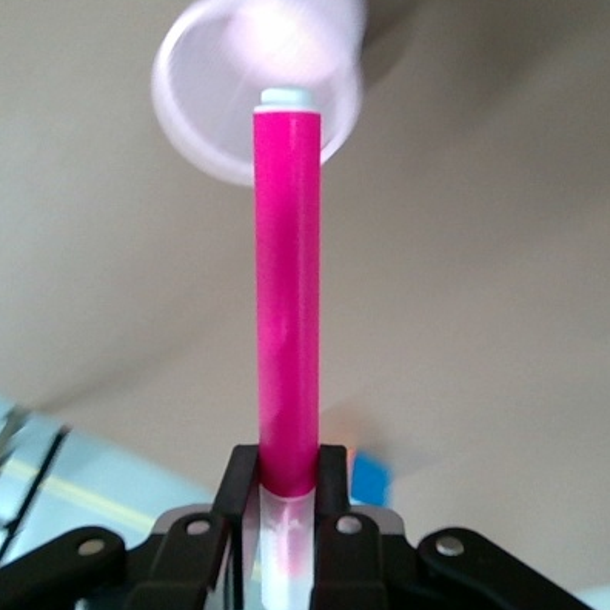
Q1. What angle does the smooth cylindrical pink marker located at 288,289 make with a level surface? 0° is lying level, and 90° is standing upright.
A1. 25°

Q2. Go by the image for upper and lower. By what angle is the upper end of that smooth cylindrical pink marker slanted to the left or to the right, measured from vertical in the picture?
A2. 1° left

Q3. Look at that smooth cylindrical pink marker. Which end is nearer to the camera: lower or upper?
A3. upper

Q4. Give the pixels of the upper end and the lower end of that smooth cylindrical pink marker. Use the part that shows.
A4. 285,88 and 291,496

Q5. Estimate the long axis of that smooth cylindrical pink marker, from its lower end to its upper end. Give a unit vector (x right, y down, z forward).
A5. [-0.01, -0.93, -0.37]

